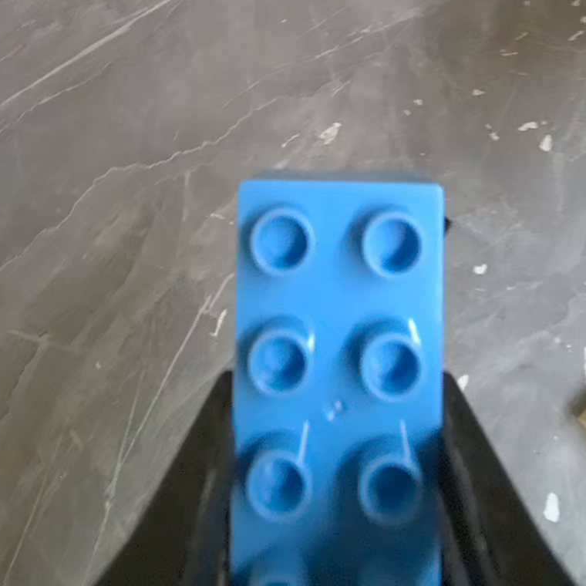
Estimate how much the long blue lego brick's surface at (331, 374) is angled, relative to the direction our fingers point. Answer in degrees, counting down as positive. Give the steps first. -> Normal (right, down, forward): x=-0.08, y=0.24, z=-0.97
Fingers: x=0.04, y=-0.71, z=0.70
Result: -31
